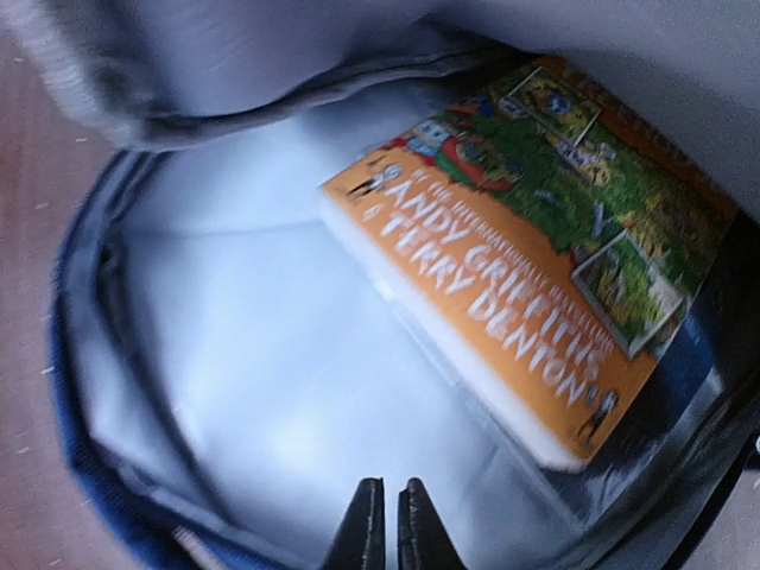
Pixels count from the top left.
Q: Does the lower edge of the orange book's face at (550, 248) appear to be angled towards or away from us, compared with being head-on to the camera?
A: Towards.
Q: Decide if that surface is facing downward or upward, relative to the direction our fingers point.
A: Up.
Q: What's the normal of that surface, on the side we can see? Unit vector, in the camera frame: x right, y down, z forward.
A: [0.01, -0.33, -0.94]
